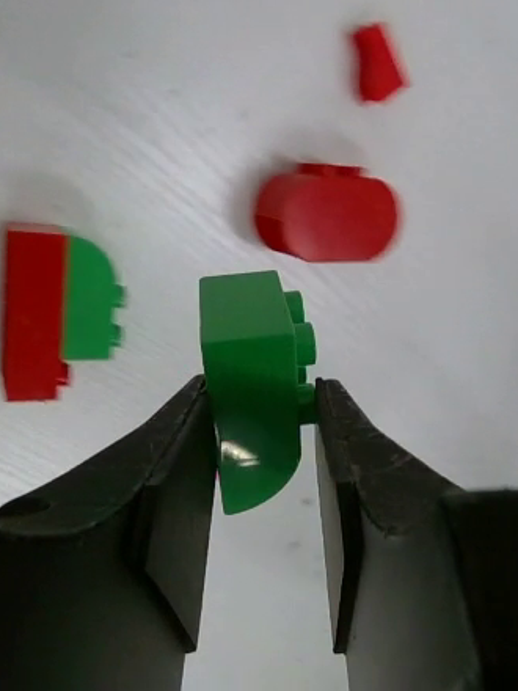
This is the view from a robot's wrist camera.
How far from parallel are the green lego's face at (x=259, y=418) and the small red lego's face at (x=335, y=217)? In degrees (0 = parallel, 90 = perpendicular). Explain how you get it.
Normal (right, down, forward): x=0.08, y=0.48, z=-0.88
Other normal: x=0.42, y=0.28, z=-0.86
Result: 23 deg

